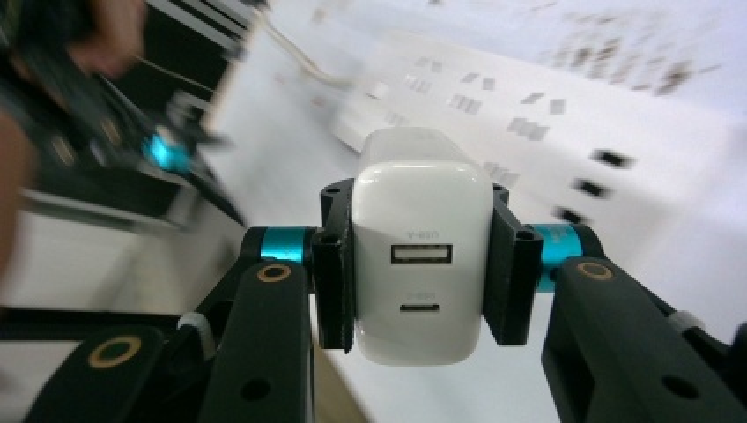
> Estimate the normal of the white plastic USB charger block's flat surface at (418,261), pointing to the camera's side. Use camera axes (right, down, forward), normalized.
(-0.01, 0.28, -0.96)
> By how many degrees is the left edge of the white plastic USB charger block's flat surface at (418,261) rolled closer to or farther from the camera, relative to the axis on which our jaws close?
1 deg farther
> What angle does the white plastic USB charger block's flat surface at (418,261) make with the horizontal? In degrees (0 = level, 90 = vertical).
53 deg
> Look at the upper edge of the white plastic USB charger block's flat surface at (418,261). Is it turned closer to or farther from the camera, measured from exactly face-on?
closer
